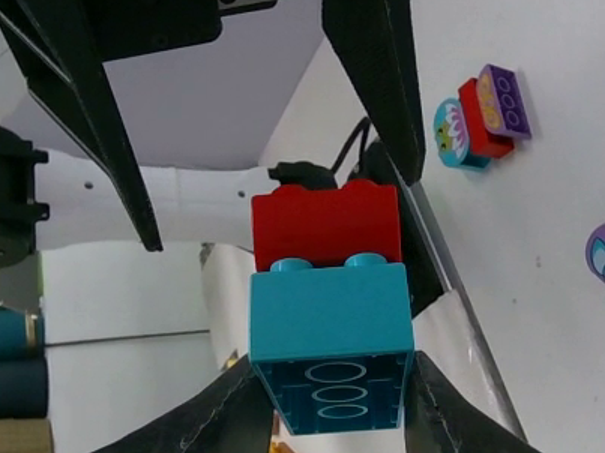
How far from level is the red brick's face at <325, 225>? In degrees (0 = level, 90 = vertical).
56°.

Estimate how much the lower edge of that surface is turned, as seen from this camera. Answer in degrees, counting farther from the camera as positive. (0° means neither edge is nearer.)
-2

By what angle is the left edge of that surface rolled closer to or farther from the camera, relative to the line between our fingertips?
0°.

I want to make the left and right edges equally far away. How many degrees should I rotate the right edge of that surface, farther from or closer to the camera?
Turn it farther from the camera by 4°.

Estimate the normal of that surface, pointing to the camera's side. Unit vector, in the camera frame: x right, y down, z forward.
[-0.10, -0.04, -0.99]

